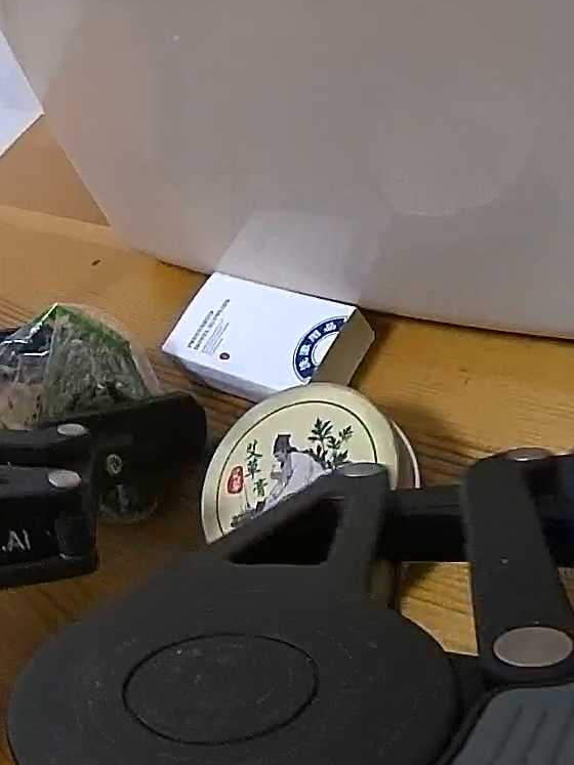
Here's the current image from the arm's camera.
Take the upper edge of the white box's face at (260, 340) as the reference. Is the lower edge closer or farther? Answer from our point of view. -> Closer.
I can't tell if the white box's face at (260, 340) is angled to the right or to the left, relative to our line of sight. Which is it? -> To the left.
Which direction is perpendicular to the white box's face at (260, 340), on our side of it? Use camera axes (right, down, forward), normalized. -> [-0.45, -0.58, -0.68]
